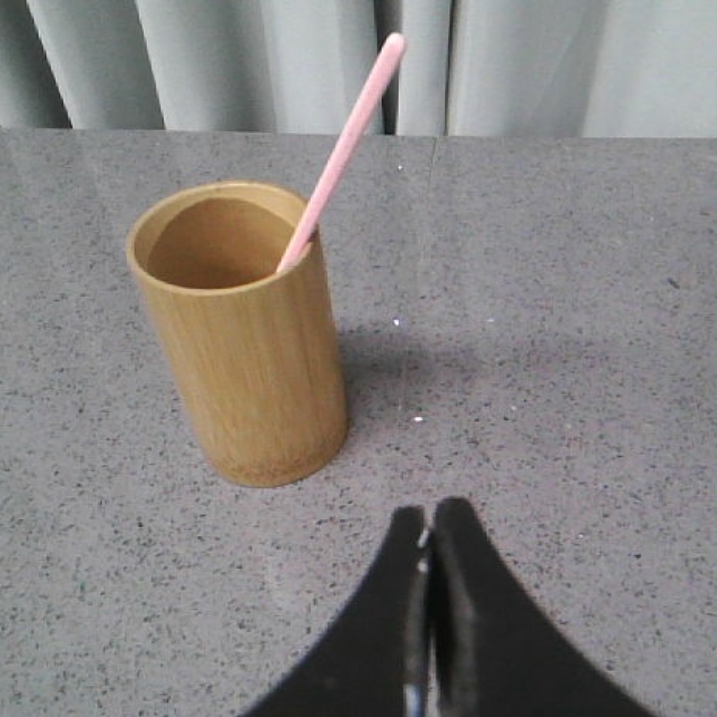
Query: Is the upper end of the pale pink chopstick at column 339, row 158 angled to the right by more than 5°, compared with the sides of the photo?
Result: Yes.
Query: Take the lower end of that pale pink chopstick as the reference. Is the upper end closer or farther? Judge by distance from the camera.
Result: Closer.
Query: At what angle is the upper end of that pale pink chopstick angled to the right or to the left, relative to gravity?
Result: To the right by 28°.
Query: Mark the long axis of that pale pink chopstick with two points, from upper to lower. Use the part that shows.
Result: column 401, row 35 and column 281, row 274
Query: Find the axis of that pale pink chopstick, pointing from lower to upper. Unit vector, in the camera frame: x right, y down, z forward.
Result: (0.41, -0.61, -0.68)
